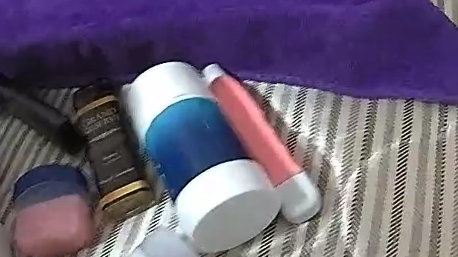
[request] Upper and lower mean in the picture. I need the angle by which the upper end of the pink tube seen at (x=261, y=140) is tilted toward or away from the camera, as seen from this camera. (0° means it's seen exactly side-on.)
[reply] away from the camera by 34 degrees
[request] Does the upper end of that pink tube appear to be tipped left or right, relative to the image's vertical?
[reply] left
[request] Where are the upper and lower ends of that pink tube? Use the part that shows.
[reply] (x=209, y=65) and (x=313, y=216)
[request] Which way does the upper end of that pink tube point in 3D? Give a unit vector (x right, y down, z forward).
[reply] [-0.44, -0.68, 0.59]
